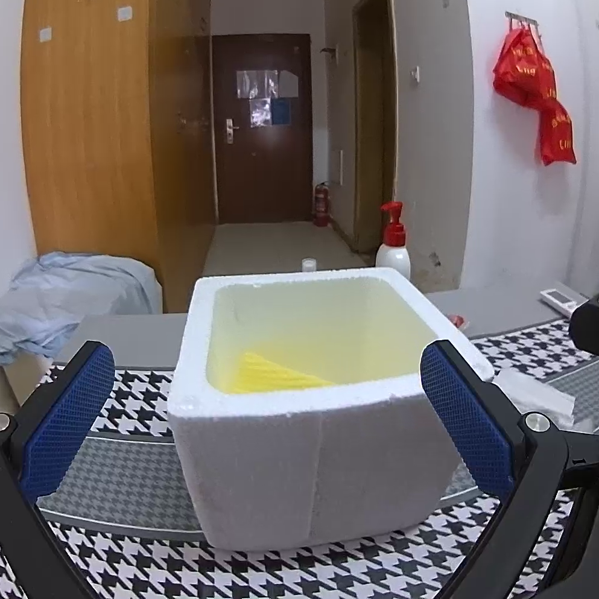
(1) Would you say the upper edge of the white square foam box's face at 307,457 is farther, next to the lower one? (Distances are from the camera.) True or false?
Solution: False.
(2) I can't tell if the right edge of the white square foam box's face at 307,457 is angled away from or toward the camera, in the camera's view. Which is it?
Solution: Away from the camera.
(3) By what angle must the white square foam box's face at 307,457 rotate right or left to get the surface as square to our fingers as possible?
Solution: Turn it 7° left.
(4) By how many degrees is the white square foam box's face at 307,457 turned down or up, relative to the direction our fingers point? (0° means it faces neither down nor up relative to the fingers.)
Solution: 1° down.
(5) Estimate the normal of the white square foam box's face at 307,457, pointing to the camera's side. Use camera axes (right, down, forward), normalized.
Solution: x=0.22, y=0.43, z=-0.87
